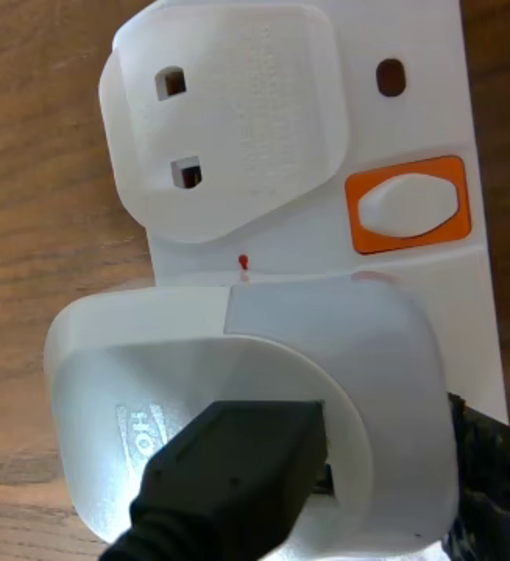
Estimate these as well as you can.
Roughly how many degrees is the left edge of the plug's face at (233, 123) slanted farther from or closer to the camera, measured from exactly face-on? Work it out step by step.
Normal (right, down, forward): (-0.20, 0.17, -0.97)
Result: Farther by 14 degrees

